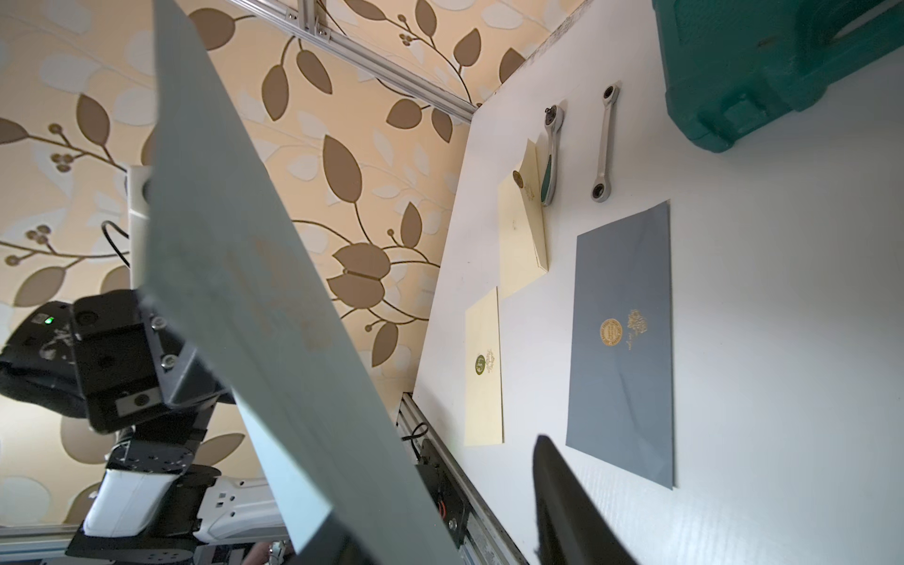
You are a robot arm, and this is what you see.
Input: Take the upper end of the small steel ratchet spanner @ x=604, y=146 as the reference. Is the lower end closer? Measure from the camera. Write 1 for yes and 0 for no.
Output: 1
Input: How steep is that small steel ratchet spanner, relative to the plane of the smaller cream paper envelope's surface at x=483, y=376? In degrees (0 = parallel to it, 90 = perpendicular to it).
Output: 0°.
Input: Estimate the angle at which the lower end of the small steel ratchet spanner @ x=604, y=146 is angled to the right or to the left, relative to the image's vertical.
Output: Left by 5°.
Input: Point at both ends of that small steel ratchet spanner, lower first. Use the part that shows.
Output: x=599, y=202 and x=609, y=84
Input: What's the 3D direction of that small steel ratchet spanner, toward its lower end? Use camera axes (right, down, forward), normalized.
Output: (-0.17, 0.97, -0.17)
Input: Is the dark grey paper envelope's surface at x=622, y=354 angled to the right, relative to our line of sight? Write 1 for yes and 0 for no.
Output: 0
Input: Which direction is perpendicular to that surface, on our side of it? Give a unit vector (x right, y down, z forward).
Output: (-0.90, -0.22, -0.37)
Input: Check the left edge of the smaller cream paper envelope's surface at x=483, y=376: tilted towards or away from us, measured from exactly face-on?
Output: Away.
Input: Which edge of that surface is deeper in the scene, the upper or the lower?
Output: Upper.
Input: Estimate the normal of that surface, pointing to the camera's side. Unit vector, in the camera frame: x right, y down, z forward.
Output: (-0.90, -0.22, -0.37)
